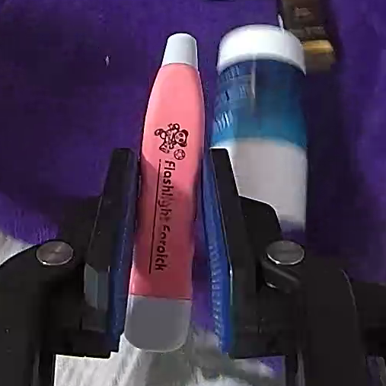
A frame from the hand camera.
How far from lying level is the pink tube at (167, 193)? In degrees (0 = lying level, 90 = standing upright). 5 degrees
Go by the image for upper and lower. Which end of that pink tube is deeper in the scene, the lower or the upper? upper
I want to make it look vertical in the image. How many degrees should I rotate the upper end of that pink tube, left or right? turn it 5 degrees left
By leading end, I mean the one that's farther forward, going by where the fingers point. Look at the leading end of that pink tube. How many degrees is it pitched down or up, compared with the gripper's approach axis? 45 degrees up
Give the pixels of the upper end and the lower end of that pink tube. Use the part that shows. (182, 34) and (152, 350)
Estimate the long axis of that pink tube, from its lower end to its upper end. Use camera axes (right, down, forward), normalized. x=0.07, y=-0.98, z=0.21
